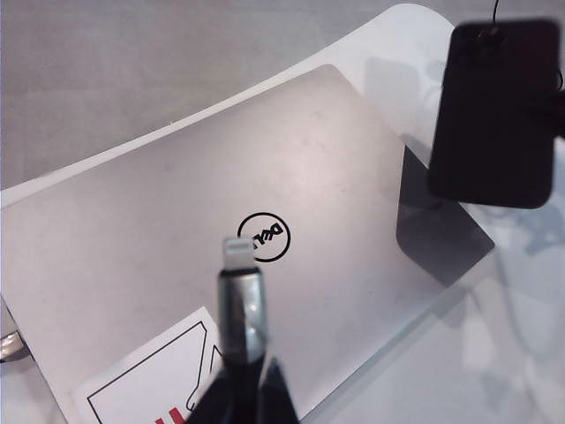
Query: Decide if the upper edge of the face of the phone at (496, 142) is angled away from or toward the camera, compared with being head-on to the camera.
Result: away
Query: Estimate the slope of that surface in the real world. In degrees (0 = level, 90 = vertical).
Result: 6 degrees
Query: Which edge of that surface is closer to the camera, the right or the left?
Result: left
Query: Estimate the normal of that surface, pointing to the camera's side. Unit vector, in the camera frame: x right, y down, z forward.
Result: [0.13, -0.35, -0.93]
